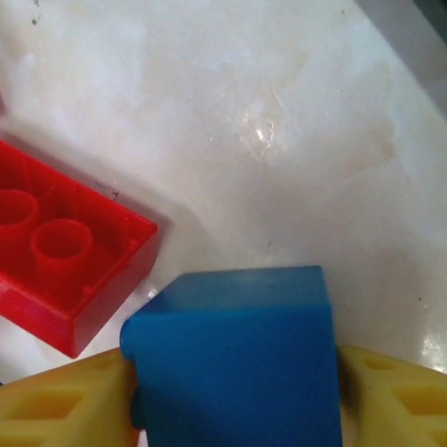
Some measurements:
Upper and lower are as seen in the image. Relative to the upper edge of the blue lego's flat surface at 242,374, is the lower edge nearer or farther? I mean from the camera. Farther
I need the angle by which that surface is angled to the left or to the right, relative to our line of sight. 6° left
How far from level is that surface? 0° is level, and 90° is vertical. 5°
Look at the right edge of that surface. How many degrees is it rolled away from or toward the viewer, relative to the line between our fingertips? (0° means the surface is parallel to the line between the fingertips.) 7° toward
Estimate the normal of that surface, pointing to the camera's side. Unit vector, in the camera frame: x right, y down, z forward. (-0.15, 0.12, -0.98)
